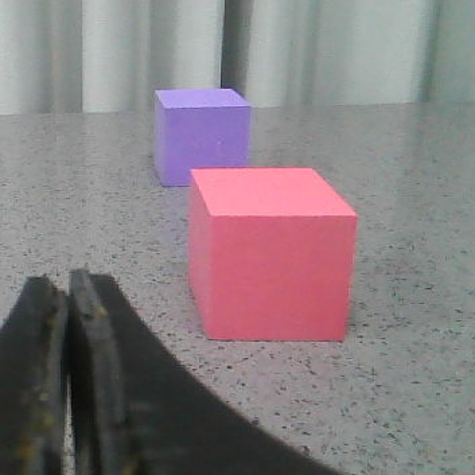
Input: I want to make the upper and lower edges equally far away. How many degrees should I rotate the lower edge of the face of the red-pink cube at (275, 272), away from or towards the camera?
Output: turn it 29 degrees towards the camera
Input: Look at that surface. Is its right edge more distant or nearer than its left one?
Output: more distant
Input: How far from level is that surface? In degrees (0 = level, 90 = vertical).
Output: 89 degrees
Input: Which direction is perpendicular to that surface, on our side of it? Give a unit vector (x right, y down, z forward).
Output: (0.17, 0.43, -0.89)
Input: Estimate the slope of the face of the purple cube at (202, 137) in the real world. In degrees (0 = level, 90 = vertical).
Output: 89 degrees
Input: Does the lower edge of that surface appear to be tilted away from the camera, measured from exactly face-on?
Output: yes
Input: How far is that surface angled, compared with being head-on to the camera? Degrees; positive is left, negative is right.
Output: -12
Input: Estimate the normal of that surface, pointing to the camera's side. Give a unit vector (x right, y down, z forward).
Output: (0.23, 0.42, -0.88)
